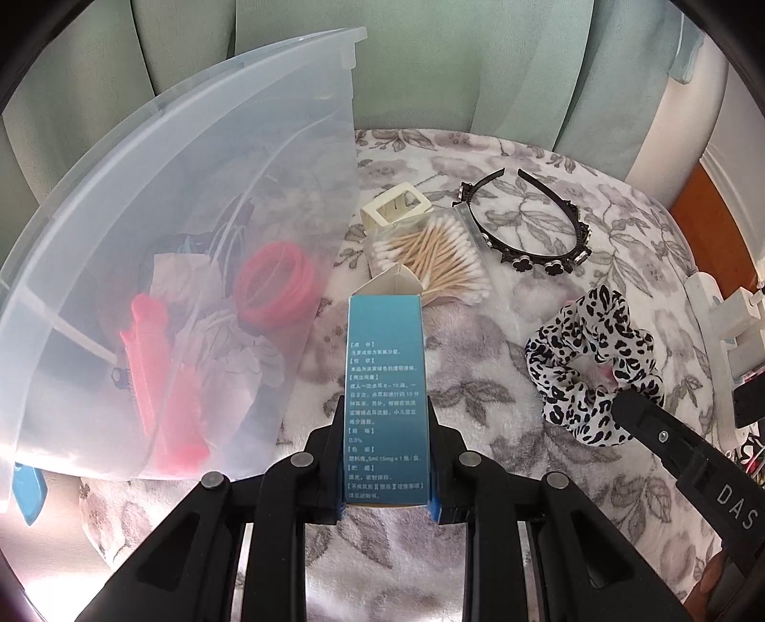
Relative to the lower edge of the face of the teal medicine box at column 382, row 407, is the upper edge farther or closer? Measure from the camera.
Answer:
farther
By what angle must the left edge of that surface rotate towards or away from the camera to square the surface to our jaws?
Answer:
turn it 3° towards the camera
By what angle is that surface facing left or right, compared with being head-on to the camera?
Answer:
2° left
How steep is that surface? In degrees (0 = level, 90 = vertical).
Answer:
3°
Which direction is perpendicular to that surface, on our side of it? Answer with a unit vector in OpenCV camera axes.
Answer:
(-0.03, -0.49, -0.87)
